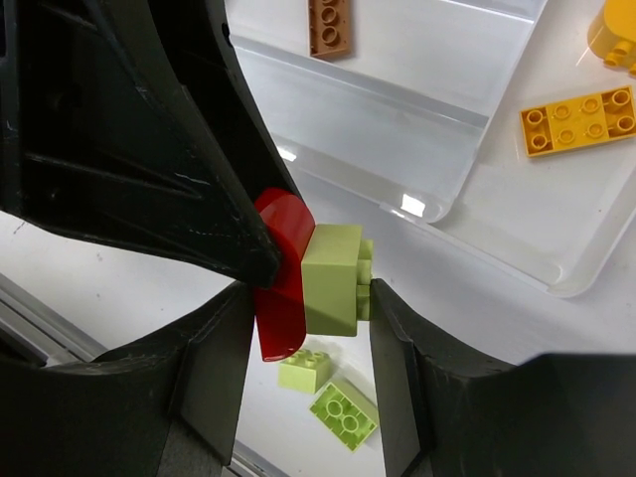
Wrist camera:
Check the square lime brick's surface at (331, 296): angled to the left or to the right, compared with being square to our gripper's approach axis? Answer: to the left
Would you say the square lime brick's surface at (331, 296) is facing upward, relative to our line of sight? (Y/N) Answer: N
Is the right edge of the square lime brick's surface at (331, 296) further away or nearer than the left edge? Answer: nearer
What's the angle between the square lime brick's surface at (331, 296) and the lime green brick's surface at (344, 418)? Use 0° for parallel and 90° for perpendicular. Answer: 27 degrees
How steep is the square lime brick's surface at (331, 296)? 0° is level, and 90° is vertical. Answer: 24 degrees
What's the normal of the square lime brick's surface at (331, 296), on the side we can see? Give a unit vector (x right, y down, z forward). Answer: x=-0.18, y=0.40, z=-0.90
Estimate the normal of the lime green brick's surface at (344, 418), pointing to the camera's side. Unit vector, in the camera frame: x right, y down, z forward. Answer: x=-0.35, y=-0.03, z=-0.94
